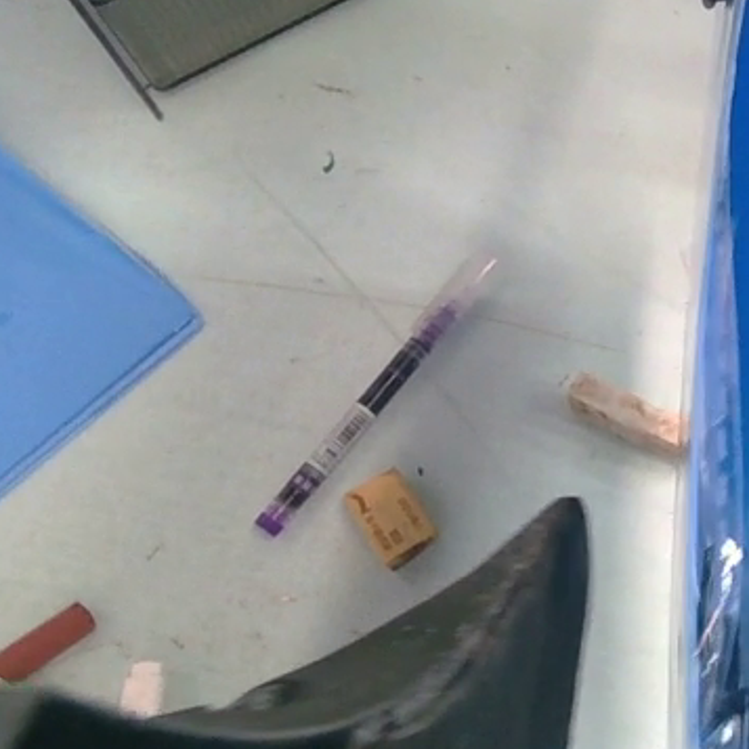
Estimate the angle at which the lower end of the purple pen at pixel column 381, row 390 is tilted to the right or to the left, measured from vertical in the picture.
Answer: to the left by 39 degrees
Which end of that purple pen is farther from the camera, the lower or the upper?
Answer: the upper end
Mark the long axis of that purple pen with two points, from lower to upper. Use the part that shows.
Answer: column 266, row 533 and column 489, row 257
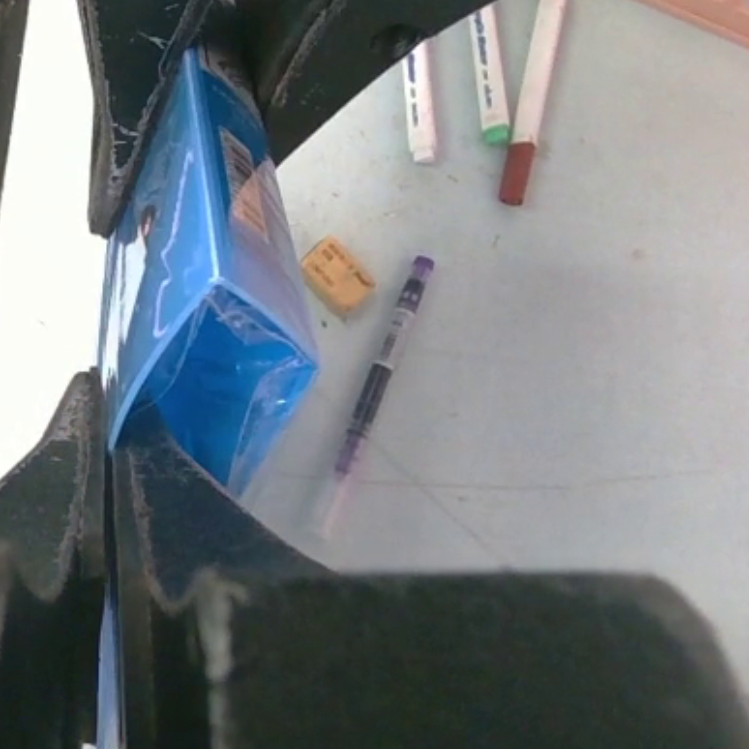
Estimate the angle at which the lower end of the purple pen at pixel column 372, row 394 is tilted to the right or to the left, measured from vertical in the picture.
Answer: to the left by 22 degrees
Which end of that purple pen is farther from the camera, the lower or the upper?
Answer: the upper end
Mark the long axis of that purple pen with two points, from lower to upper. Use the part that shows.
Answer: column 317, row 532 and column 426, row 257
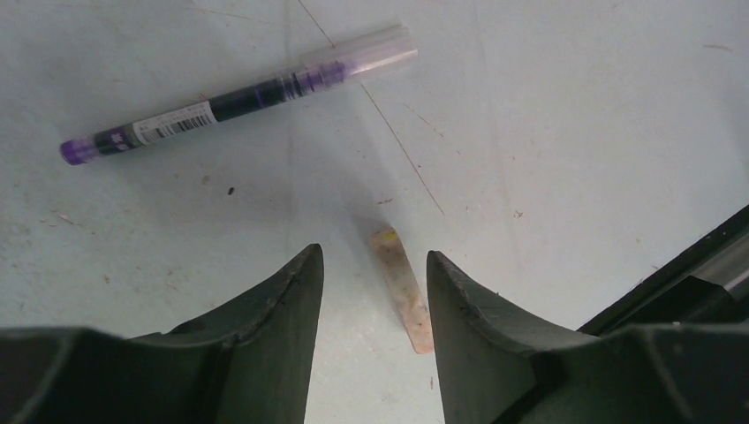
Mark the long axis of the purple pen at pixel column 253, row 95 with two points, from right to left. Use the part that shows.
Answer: column 414, row 37 and column 67, row 164
